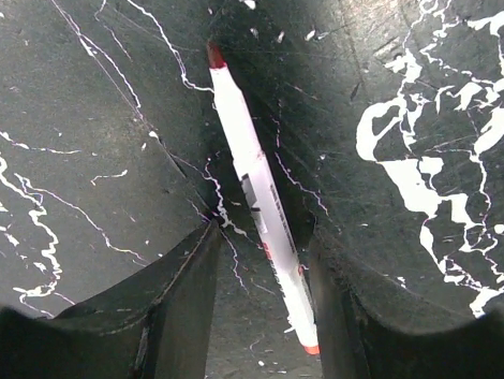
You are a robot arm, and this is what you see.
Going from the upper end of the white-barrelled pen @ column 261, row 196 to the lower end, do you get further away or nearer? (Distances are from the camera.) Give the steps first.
Ends: lower column 315, row 353; upper column 210, row 42
Axis, upper to lower (right, down, forward): [0.28, 0.80, 0.54]
Result: further away

